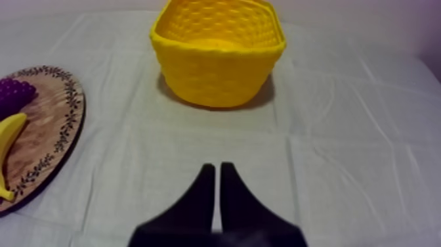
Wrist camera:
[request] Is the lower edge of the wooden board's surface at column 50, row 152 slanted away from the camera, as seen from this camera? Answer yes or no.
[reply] no
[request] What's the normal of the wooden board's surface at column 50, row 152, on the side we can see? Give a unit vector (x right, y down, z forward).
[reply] (-0.02, -0.69, -0.73)
